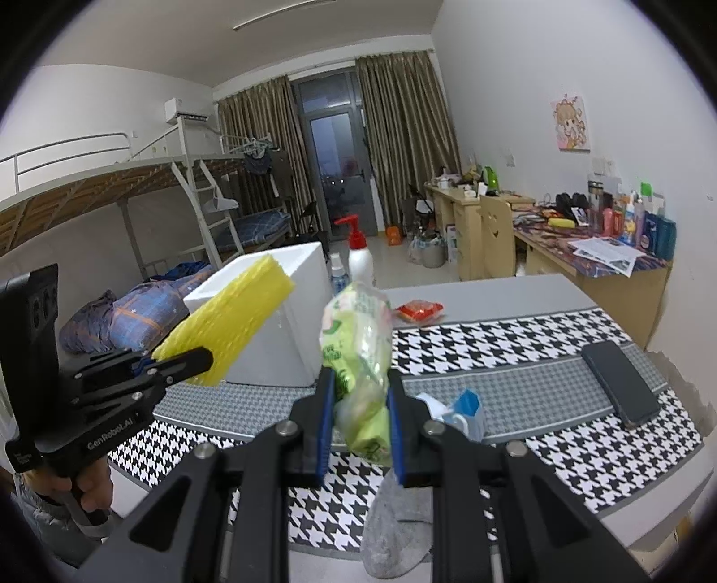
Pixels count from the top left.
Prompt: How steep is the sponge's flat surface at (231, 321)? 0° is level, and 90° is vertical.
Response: 78 deg

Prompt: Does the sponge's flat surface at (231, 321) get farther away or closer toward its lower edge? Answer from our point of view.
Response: farther away

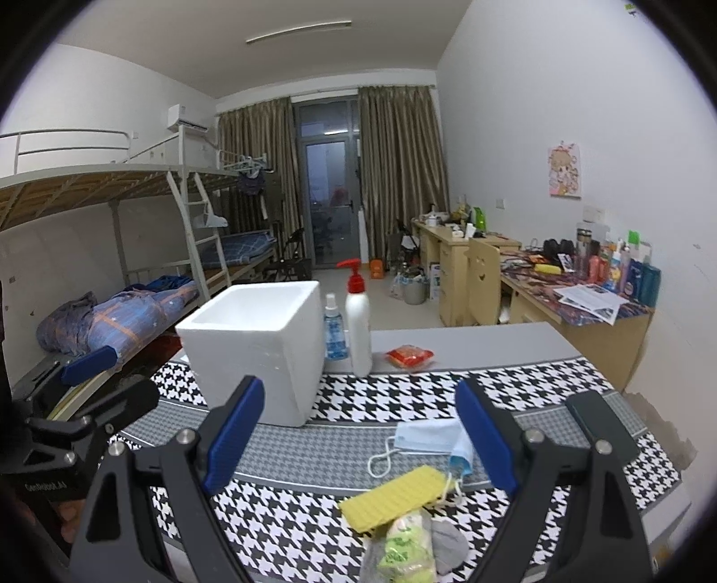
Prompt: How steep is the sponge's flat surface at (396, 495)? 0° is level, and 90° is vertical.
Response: 36 deg

